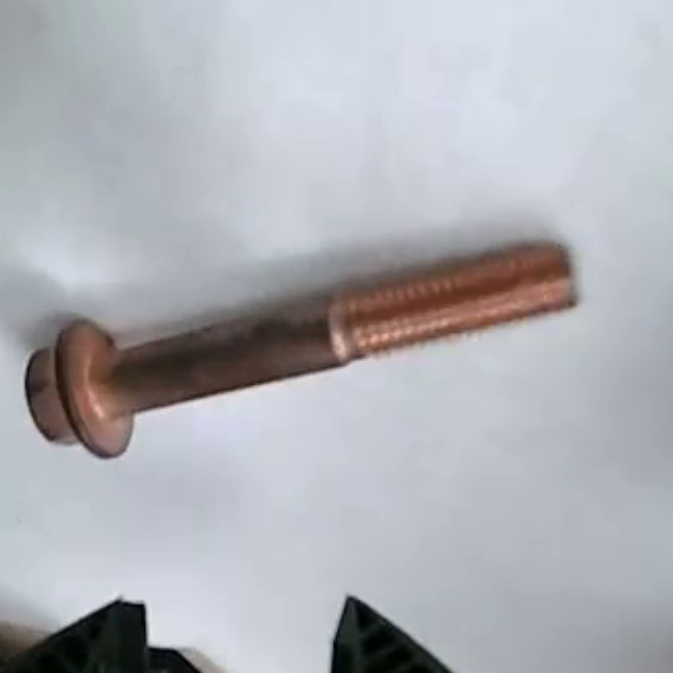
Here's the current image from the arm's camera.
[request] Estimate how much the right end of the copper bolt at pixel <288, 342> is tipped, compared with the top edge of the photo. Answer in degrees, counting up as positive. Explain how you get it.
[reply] Ends: right <571, 270>; left <29, 408>
Result: 14
